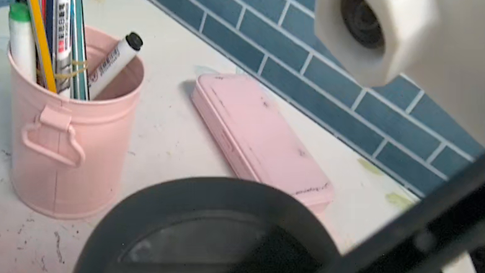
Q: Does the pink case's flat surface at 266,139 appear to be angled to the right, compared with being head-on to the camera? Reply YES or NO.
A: YES
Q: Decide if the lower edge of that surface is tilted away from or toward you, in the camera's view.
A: toward me
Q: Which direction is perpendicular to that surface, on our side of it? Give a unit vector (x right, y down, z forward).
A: (0.37, -0.72, -0.58)
